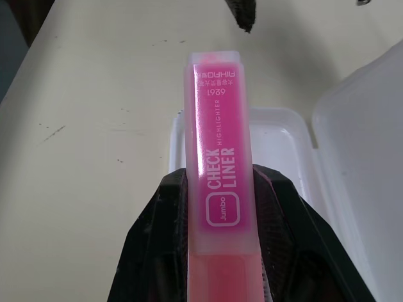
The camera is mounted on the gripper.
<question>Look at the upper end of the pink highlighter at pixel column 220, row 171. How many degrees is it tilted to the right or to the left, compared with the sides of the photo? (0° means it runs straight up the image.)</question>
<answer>2° to the left.</answer>
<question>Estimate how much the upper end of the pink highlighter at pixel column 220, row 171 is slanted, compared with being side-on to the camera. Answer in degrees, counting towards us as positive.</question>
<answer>-5</answer>
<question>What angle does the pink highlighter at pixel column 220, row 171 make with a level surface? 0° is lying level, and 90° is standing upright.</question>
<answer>18°.</answer>
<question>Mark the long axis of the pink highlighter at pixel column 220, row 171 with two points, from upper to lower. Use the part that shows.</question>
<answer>column 215, row 51 and column 225, row 301</answer>
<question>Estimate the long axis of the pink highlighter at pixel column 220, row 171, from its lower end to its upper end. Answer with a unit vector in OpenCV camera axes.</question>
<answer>(-0.03, -0.99, 0.16)</answer>
